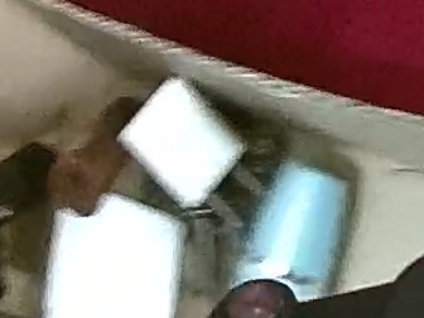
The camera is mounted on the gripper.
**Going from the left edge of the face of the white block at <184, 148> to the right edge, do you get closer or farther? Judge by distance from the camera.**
Closer

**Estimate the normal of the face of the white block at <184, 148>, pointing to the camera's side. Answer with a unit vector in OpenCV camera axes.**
(-0.14, 0.03, -0.99)

